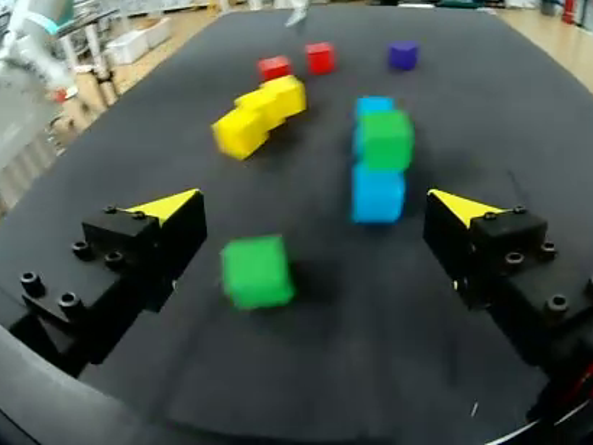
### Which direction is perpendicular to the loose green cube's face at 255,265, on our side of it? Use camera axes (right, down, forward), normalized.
[-0.13, -0.60, -0.79]

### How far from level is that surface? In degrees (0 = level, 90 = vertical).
1 deg

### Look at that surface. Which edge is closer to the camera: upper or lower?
The lower edge

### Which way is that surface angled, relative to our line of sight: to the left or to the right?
To the left

